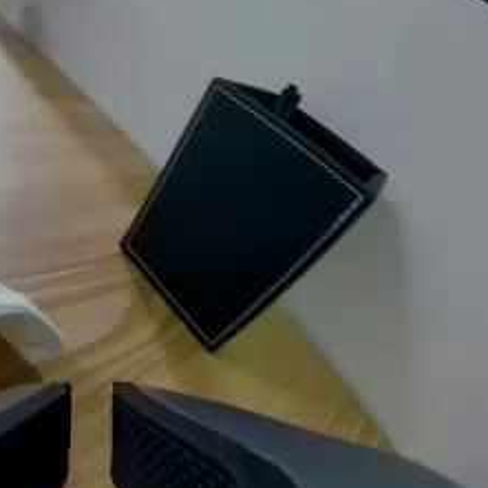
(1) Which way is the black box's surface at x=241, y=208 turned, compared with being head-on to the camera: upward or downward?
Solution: down
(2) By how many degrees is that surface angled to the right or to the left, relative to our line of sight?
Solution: 24° left
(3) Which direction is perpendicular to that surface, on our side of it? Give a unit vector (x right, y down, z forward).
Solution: (-0.40, 0.24, -0.88)
